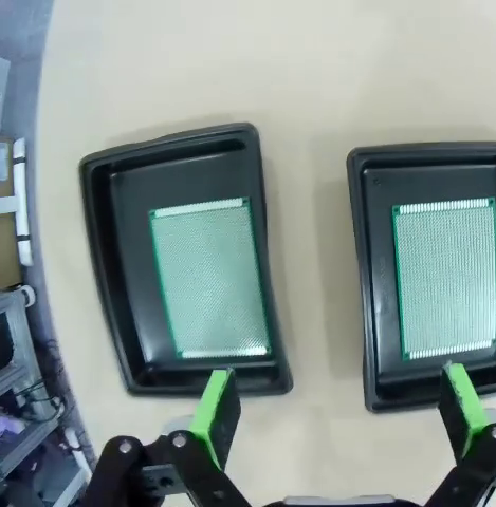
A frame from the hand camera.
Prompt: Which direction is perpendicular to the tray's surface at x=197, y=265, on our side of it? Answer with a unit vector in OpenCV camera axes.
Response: x=-0.20, y=0.20, z=-0.96

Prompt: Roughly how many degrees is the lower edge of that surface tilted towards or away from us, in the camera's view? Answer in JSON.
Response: {"direction": "away", "degrees": 14}

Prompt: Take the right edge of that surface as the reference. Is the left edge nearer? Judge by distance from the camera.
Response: No

